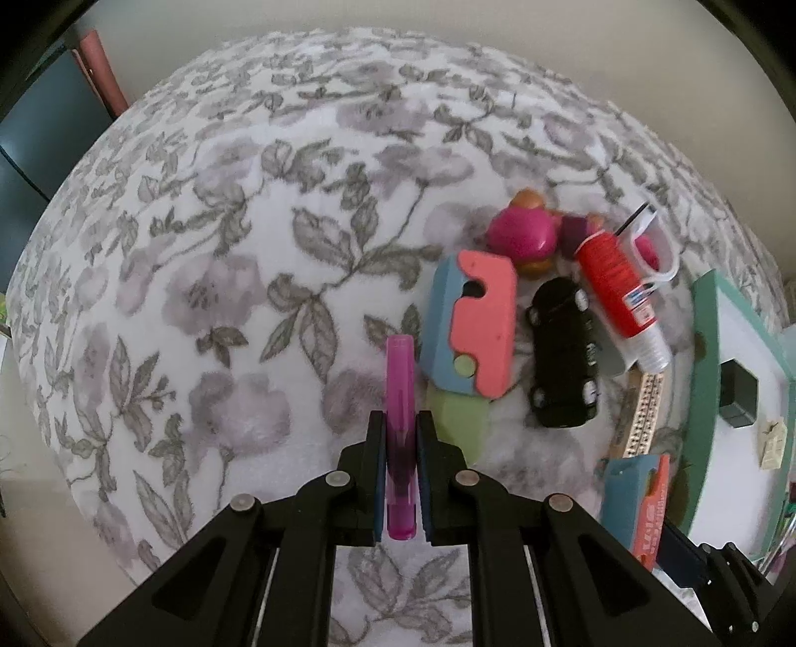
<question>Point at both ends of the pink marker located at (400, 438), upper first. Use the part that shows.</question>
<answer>(399, 335) and (401, 540)</answer>
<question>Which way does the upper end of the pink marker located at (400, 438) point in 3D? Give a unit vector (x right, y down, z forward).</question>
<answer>[-0.01, -0.99, 0.15]</answer>
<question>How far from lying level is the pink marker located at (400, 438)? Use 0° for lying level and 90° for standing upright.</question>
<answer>10°</answer>
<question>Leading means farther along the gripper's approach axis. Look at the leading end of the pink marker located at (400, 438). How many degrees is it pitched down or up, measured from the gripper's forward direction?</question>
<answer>69° up</answer>
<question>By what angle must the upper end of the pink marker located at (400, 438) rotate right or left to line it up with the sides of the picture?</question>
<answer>Turn it 1° right</answer>
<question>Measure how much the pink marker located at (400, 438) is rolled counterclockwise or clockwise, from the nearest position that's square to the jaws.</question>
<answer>1° counterclockwise</answer>
